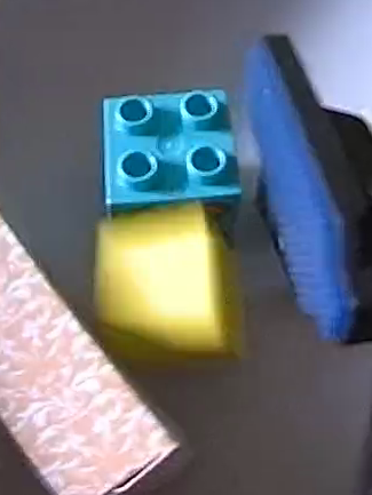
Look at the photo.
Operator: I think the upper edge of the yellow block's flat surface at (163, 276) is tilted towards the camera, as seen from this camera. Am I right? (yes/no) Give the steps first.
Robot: Normal (right, down, forward): x=-0.13, y=-0.27, z=-0.95
Result: no
